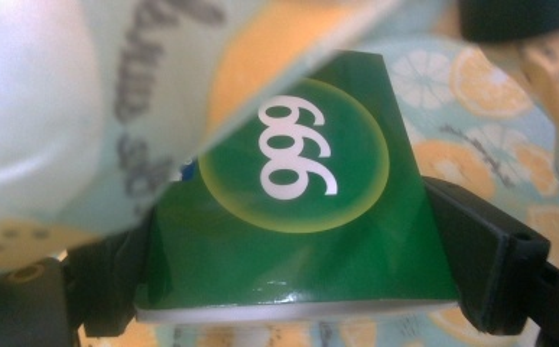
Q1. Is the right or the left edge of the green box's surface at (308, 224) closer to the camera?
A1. Left.

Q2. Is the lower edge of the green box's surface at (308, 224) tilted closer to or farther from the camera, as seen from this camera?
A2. Closer.

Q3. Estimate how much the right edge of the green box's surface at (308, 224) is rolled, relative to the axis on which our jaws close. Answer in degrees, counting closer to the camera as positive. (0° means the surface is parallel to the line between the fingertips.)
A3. -3

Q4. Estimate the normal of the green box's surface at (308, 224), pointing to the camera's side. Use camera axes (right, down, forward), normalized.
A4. [0.11, -0.41, -0.90]

